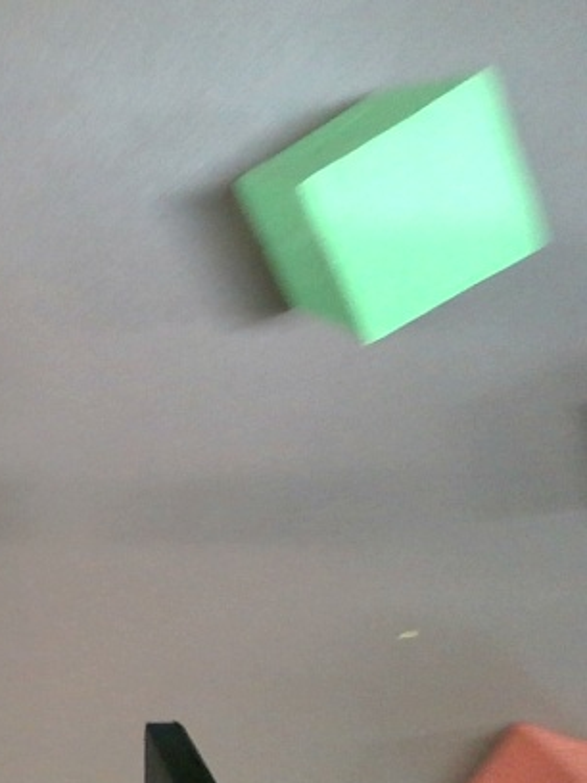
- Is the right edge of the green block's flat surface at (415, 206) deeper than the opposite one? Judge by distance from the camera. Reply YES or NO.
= YES
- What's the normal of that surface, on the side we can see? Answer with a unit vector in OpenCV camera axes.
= [0.37, 0.28, -0.88]
